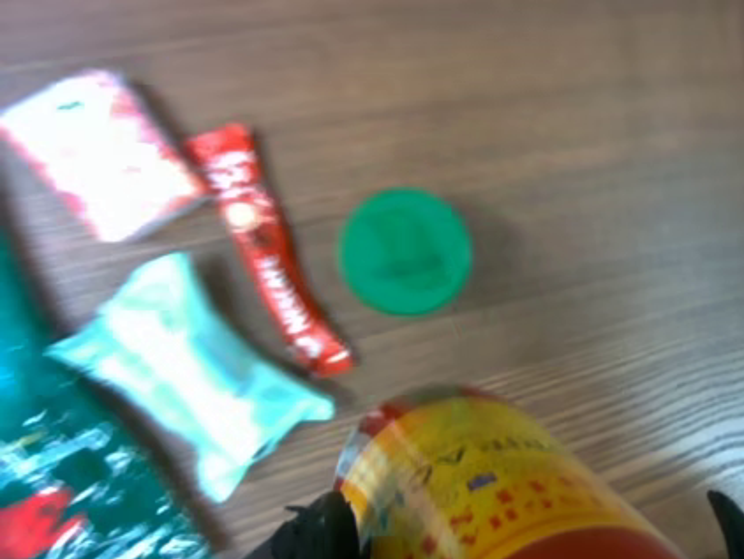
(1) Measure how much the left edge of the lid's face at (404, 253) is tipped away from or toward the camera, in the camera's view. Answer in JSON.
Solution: {"direction": "toward", "degrees": 5}
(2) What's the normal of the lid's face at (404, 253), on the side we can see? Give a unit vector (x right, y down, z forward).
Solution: (0.03, 0.02, -1.00)
